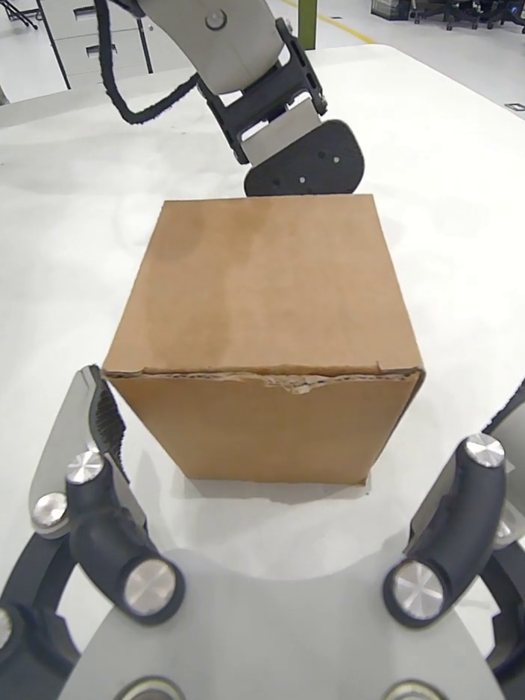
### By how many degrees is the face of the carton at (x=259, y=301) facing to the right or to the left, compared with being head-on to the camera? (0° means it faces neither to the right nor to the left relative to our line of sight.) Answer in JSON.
{"direction": "left", "degrees": 9}

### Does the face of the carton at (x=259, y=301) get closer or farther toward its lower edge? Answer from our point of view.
Closer.

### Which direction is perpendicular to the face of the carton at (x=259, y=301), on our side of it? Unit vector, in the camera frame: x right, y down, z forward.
[-0.11, -0.58, -0.81]

